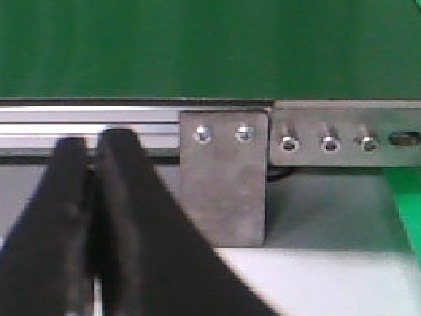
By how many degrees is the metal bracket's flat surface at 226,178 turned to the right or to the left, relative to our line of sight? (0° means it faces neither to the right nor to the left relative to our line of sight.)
5 degrees right
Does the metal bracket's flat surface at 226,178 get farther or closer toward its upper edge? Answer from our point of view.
Closer
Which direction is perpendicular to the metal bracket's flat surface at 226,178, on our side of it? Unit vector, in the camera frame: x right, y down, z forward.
(0.05, 0.67, -0.74)
